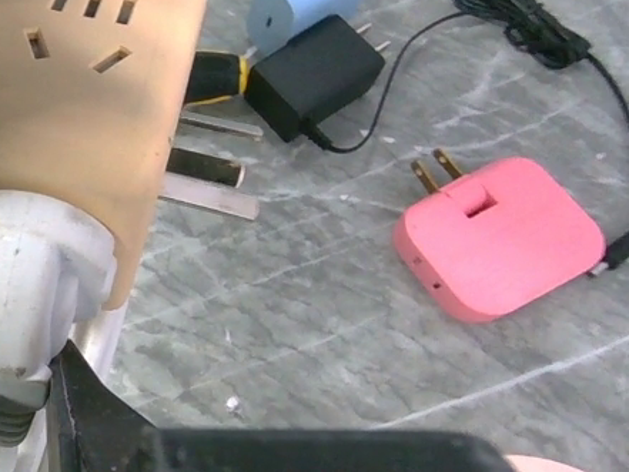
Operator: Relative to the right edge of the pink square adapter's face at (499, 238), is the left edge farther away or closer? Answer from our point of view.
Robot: closer
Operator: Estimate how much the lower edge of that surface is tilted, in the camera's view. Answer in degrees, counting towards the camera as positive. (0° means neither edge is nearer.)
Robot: 23
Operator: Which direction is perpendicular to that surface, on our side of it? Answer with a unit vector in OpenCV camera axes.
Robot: (0.23, -0.36, -0.90)
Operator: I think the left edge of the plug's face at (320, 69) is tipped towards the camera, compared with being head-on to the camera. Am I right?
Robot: yep
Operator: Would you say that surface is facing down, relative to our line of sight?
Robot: nope
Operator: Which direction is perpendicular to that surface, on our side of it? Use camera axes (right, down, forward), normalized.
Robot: (0.26, -0.34, -0.90)
